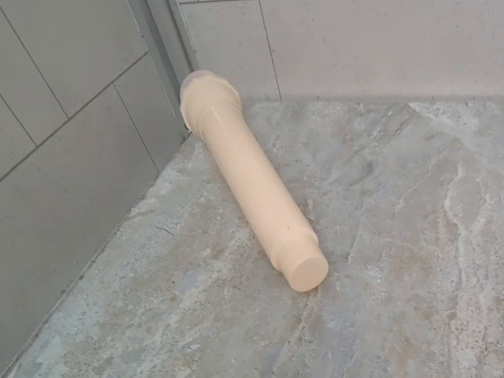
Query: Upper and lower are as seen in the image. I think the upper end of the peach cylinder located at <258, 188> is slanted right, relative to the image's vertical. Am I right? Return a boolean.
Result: false
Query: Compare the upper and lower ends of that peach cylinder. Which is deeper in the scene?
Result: upper
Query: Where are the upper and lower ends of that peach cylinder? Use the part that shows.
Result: <194, 71> and <313, 289>
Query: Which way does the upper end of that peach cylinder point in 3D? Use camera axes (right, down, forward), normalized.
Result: (-0.30, -0.55, 0.78)
